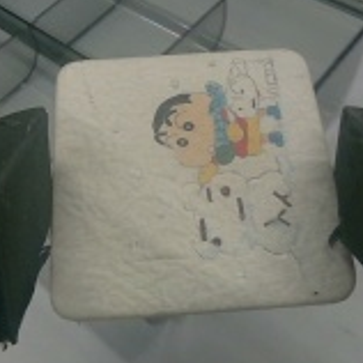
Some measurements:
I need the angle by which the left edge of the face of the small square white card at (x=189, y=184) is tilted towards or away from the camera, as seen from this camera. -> 2 degrees towards the camera
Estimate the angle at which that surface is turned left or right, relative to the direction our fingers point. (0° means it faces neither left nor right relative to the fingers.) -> 2 degrees left
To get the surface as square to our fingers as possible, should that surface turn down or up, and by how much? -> turn it 39 degrees down
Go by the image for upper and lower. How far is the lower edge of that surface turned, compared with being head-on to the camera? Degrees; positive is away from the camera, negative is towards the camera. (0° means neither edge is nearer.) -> -17
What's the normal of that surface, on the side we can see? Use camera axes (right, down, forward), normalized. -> x=0.02, y=-0.29, z=-0.96
